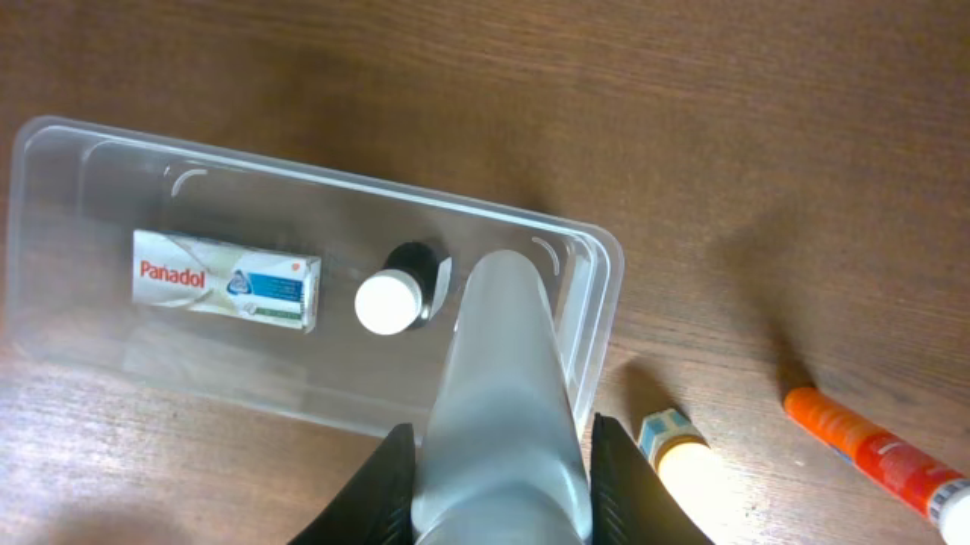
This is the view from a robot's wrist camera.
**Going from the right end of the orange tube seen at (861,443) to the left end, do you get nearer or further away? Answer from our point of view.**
Further away.

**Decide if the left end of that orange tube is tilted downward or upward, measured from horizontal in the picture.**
Up.

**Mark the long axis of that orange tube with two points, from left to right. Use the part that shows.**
(788,394) and (955,505)

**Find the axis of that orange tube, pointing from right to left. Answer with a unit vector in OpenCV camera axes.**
(0.04, -0.13, 0.99)

